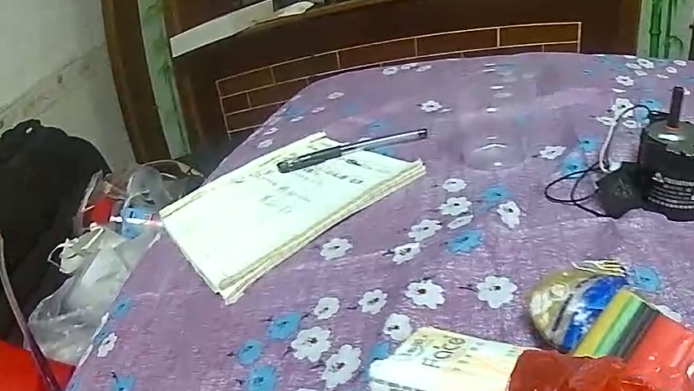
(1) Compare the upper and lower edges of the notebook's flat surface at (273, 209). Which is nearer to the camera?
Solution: the lower edge
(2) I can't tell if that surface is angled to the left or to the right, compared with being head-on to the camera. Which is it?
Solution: to the left
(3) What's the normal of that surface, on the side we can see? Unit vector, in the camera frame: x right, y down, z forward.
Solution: [-0.19, -0.88, -0.43]
